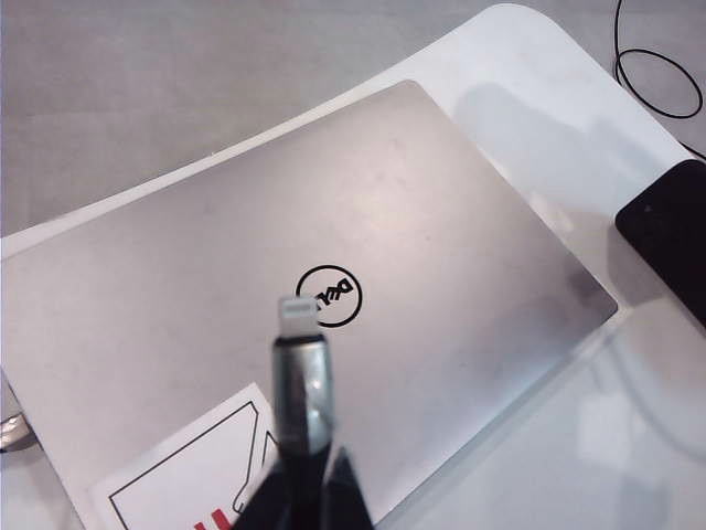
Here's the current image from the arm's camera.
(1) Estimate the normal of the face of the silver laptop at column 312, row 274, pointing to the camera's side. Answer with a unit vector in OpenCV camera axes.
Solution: [0.18, -0.42, -0.89]
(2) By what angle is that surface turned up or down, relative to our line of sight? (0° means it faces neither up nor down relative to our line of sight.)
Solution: Up by 24 degrees.
